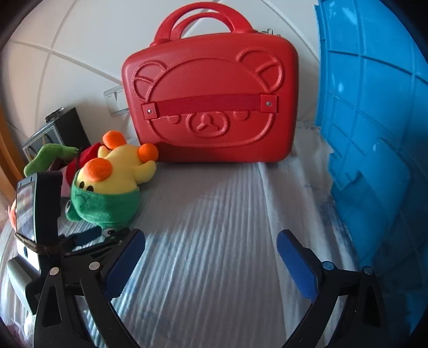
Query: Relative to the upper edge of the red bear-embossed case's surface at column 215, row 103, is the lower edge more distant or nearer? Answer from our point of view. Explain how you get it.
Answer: Normal (right, down, forward): (-0.13, 0.61, -0.78)
Result: More distant
